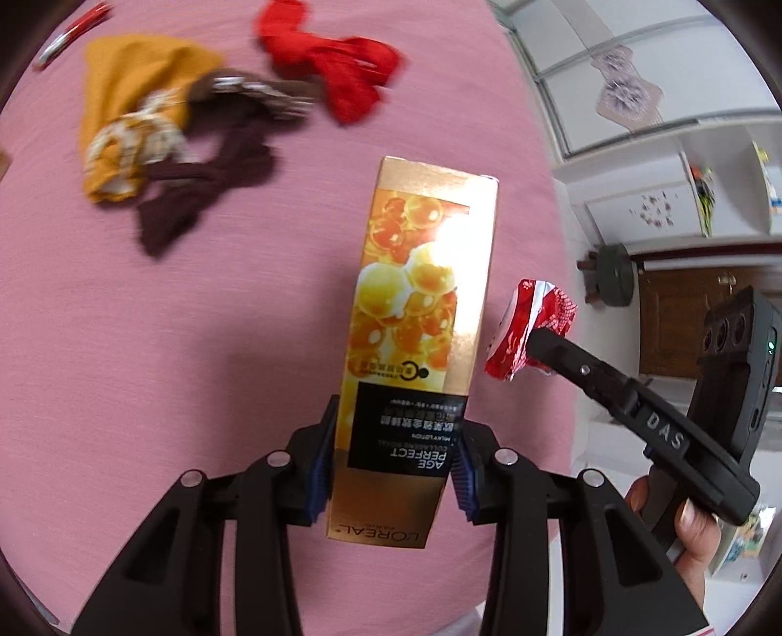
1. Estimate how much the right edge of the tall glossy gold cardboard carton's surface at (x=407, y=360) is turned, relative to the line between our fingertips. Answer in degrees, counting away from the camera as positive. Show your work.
Normal (right, down, forward): [0.06, 0.06, -1.00]
Line between the fingertips: [1.00, 0.01, 0.01]
Result: 3
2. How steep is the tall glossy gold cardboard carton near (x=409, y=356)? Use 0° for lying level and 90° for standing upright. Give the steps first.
Ends: upper (x=439, y=163); lower (x=372, y=547)
Axis, lower to upper (right, down, forward): [0.16, -0.99, -0.05]
Up: [0.47, -0.03, -0.88]
Result: 9°
